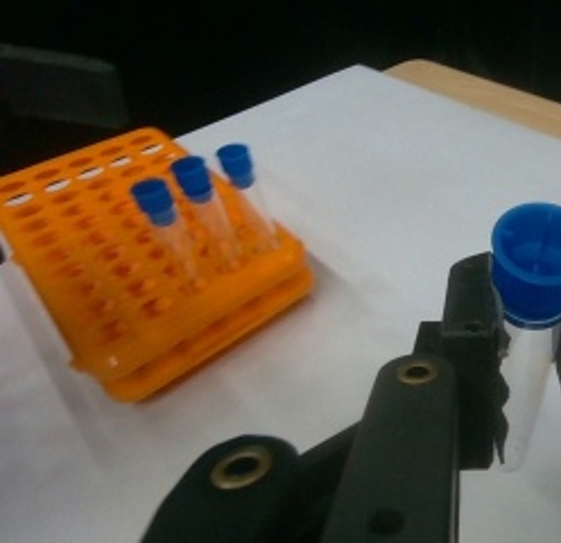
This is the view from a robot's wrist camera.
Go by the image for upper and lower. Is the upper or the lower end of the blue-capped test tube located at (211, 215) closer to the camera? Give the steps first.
Ends: upper (184, 158); lower (236, 268)
Axis, lower to upper (right, down, forward): x=-0.23, y=-0.65, z=-0.73
Result: Upper

